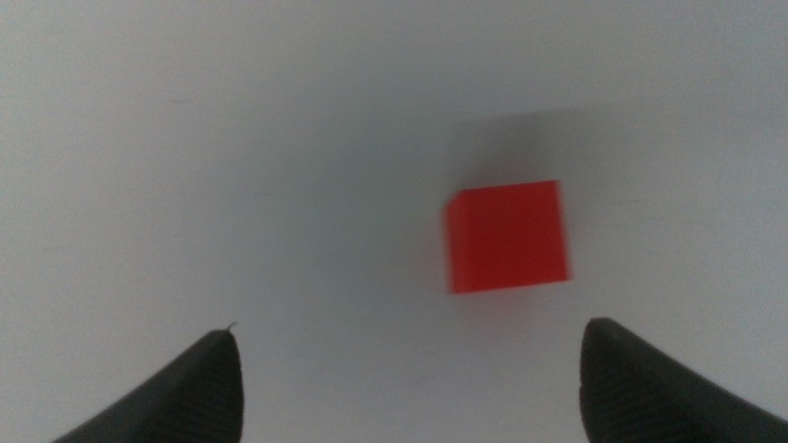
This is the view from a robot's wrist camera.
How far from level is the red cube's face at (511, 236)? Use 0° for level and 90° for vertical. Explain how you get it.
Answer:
Normal (right, down, forward): (0.01, -0.05, -1.00)
Up: (0.04, -0.13, -0.99)
Result: 5 deg
